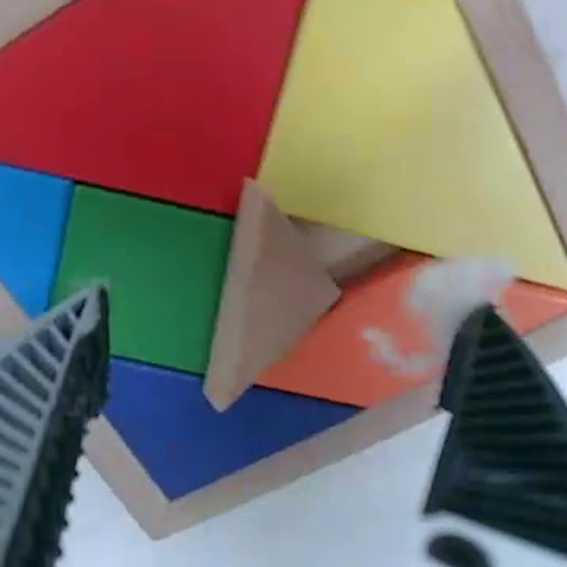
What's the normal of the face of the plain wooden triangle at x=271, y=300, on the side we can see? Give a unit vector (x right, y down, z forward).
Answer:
[0.42, 0.41, -0.81]
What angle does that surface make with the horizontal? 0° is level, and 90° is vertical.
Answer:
16°
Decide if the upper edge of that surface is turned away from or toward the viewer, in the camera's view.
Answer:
Toward
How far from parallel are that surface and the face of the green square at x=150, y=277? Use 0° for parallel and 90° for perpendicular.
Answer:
17°
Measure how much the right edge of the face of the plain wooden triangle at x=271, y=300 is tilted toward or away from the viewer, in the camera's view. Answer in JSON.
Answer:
{"direction": "away", "degrees": 27}
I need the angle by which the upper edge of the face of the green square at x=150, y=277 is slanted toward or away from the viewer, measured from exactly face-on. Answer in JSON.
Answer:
{"direction": "toward", "degrees": 28}
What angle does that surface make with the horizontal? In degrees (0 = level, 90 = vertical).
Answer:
1°
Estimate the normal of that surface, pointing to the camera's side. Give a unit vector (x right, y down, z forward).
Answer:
[0.14, 0.47, -0.87]
